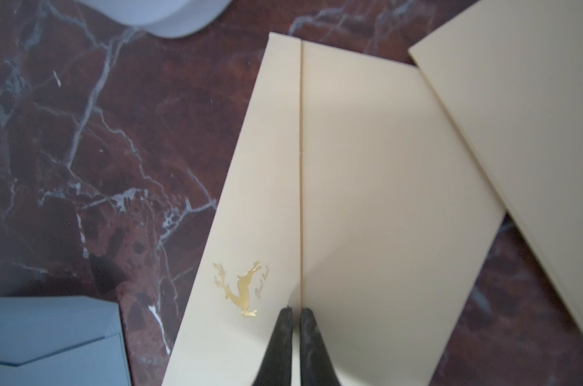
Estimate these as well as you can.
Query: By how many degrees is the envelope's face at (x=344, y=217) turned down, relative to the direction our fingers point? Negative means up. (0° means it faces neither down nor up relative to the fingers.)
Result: -26
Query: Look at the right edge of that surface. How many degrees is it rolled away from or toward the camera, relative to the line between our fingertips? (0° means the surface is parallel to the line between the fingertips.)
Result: Toward the camera by 16°
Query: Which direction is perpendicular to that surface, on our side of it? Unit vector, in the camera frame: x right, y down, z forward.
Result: [-0.29, -0.01, -0.96]
